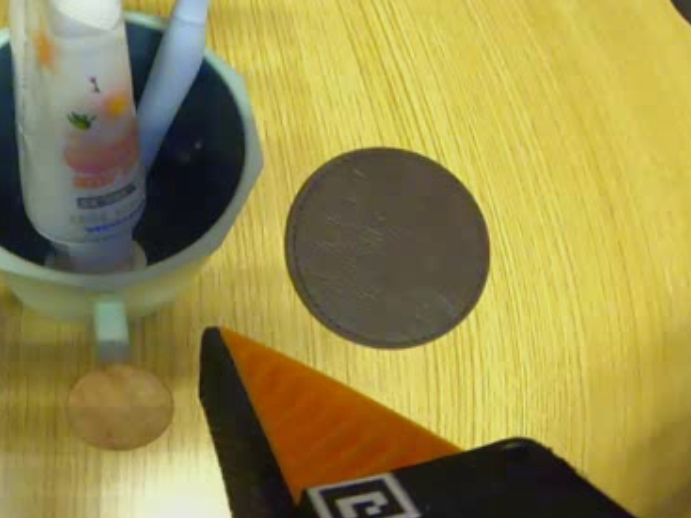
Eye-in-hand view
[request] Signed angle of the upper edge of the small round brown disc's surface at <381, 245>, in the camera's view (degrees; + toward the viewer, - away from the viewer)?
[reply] -14
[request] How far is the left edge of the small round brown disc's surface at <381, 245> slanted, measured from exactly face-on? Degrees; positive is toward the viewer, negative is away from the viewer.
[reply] 24
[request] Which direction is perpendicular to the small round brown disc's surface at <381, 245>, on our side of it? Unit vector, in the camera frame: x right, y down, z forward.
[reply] [0.35, -0.19, -0.92]
